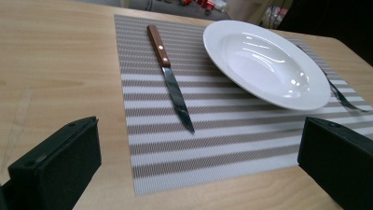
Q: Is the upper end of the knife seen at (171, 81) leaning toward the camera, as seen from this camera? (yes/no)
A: no
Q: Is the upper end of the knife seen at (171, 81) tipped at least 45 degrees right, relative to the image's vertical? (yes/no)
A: no
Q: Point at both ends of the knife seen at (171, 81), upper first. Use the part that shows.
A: (149, 25) and (190, 133)
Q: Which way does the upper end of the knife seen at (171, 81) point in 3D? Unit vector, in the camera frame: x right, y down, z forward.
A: x=-0.32, y=-0.79, z=0.53
